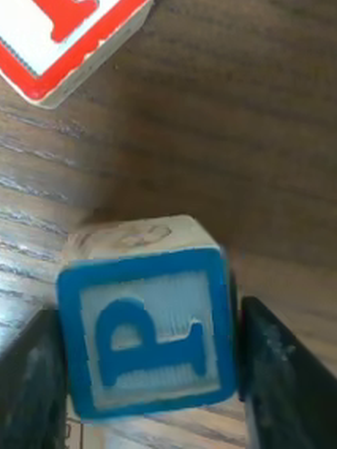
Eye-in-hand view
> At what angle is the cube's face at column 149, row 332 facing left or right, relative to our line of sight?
Right by 3°
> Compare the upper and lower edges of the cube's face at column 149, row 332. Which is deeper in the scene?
The lower edge
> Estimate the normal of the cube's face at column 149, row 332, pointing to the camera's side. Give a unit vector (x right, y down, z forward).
[0.09, 0.13, -0.99]
